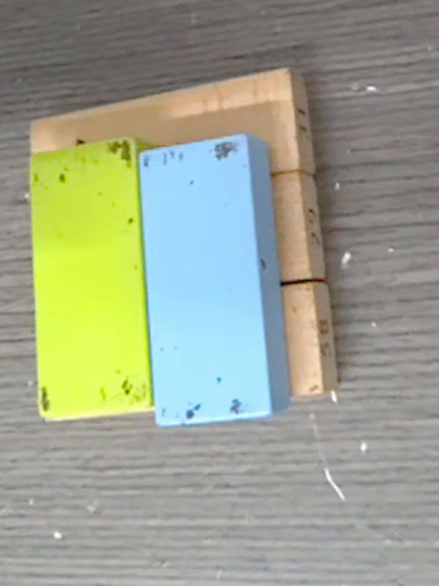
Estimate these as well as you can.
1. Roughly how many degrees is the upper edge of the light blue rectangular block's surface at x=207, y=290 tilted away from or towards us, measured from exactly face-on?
1° away from us
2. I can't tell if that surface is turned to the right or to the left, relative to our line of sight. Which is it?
to the left
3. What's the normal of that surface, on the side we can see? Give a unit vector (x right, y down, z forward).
[-0.40, -0.01, -0.92]
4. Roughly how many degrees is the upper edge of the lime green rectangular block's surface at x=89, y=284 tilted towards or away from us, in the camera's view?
2° away from us
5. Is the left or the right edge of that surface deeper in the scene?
the left edge
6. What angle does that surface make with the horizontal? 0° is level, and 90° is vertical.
1°
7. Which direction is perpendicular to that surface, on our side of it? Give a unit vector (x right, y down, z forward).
[-0.40, -0.01, -0.92]
